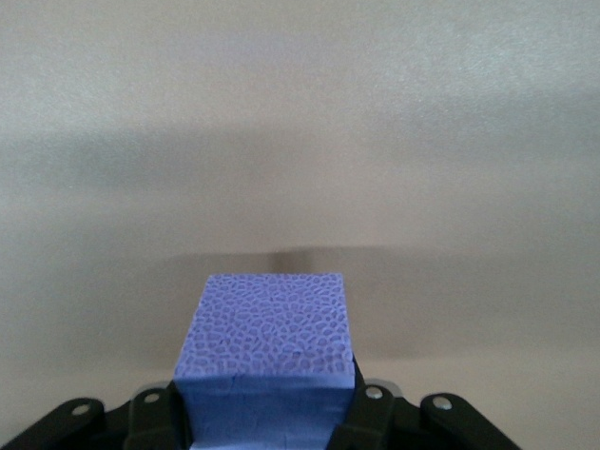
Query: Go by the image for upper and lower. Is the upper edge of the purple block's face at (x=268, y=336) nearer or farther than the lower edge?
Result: Farther
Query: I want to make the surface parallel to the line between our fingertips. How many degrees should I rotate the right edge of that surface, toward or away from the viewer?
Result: Turn it 1 degree away from the viewer
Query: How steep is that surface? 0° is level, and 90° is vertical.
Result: 82 degrees
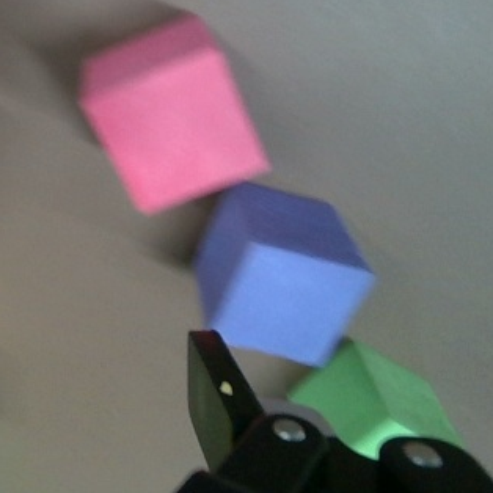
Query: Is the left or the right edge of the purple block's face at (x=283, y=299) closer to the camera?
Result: The left edge
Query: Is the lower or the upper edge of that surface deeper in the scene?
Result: The lower edge
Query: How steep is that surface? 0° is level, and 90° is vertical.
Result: 2 degrees
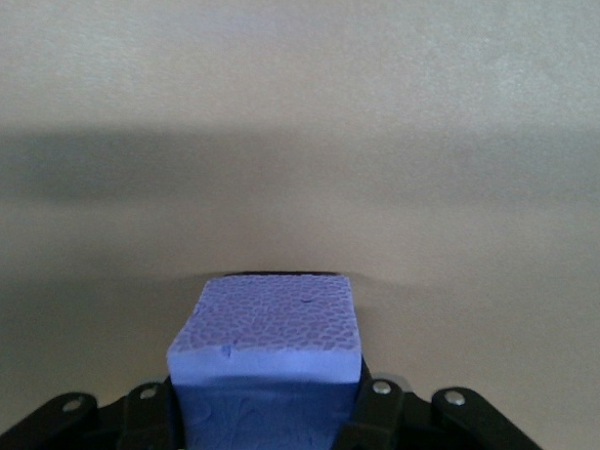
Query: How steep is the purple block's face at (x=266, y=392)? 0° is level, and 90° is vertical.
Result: 3 degrees
